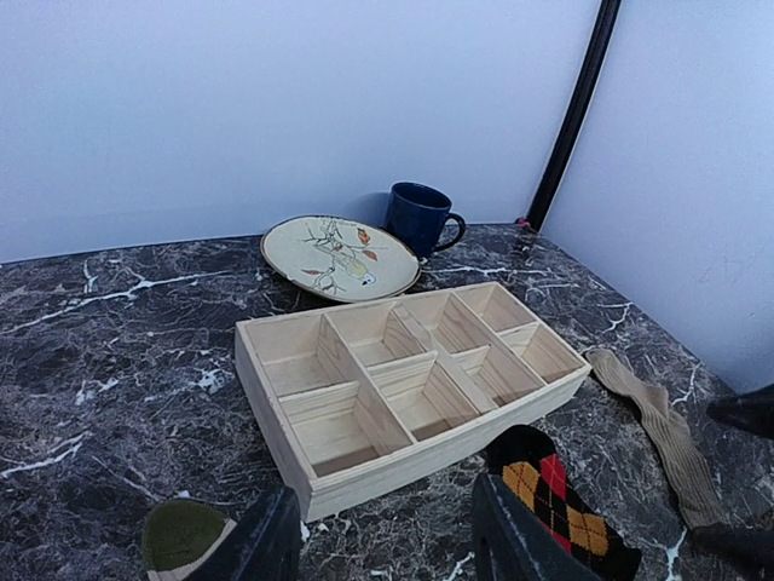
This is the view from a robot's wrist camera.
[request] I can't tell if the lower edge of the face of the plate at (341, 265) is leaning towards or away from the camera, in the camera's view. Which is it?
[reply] Towards the camera.
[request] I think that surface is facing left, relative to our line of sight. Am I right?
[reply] Nope.
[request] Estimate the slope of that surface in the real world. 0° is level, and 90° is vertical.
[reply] 1°.
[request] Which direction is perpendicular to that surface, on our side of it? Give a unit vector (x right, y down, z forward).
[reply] (0.23, -0.81, -0.54)
